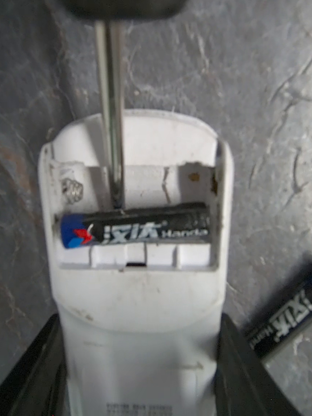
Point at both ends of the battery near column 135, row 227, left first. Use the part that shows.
column 59, row 232 and column 210, row 221
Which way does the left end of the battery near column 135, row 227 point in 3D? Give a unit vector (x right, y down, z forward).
x=-1.00, y=0.07, z=-0.05
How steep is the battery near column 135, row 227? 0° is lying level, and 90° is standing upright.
6 degrees
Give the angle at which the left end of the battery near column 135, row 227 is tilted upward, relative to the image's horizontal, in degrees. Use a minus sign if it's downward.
-4
